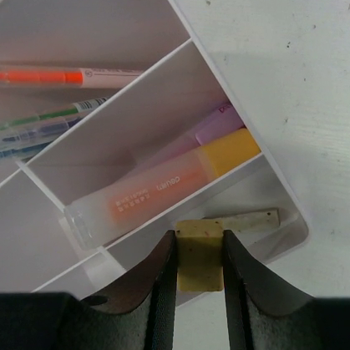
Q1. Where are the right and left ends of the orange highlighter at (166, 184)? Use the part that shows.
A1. (255, 140) and (73, 231)

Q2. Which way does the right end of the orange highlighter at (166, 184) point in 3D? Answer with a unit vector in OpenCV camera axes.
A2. (0.80, -0.39, 0.46)

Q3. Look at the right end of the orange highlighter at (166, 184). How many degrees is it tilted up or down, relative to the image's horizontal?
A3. up by 27 deg

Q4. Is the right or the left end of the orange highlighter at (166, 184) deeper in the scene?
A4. the right end

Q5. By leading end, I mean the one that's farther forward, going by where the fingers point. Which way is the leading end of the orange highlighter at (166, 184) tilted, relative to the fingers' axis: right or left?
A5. right

